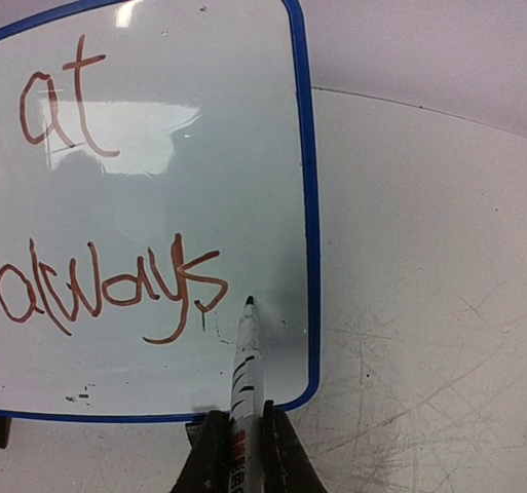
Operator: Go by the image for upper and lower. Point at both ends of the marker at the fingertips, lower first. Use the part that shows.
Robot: (x=245, y=492) and (x=249, y=296)
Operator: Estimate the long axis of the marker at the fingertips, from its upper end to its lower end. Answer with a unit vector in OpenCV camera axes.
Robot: x=0.03, y=0.34, z=-0.94
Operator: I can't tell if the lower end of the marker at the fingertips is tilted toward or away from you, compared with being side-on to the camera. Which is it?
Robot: Toward.
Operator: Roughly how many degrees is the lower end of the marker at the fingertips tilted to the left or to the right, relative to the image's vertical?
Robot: 1° left.
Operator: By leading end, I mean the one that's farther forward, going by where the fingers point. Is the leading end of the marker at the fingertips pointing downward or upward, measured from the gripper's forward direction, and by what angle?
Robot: 6° down.
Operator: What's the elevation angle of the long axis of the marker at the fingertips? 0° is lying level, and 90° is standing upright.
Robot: 33°.
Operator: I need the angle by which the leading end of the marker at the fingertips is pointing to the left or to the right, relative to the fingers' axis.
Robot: 1° right.
